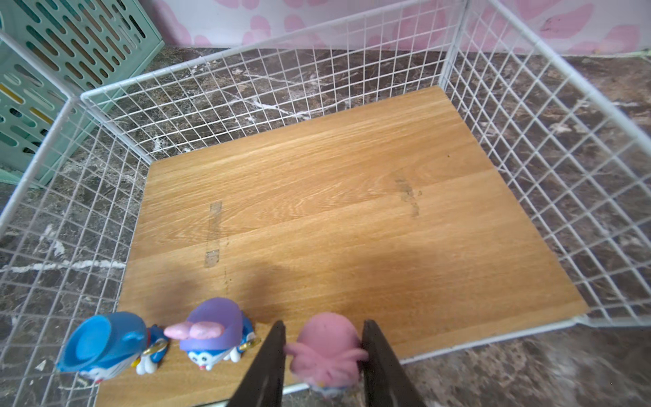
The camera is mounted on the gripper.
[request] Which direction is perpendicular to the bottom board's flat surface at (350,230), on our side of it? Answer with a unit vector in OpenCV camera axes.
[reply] [-0.13, -0.47, -0.87]
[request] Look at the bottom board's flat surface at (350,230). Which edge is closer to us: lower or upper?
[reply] the lower edge
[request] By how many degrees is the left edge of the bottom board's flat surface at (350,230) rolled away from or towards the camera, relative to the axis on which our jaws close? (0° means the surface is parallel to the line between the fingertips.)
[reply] away from the camera by 8°
